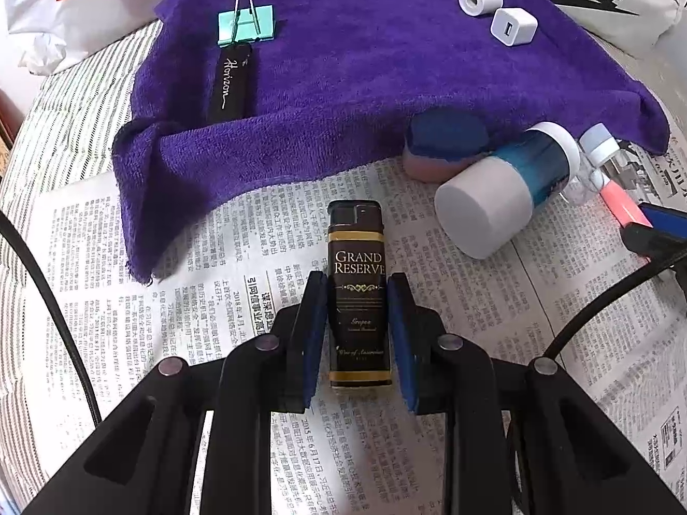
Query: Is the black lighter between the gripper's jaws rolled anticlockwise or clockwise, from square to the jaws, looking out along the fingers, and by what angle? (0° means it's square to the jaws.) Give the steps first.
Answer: Ends: upper (x=358, y=200); lower (x=360, y=387)
Axis, lower to upper (right, down, forward): [0.01, -0.95, 0.31]
Fingers: [0.03, -0.43, 0.90]
Result: 1 degree anticlockwise.
